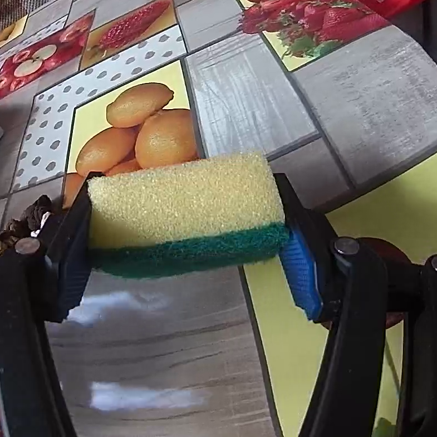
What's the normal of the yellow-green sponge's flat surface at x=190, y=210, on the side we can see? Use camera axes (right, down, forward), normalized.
[-0.06, -0.38, -0.92]
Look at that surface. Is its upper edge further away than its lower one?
yes
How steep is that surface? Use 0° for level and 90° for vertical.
17°
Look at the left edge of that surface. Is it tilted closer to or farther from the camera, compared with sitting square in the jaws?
farther
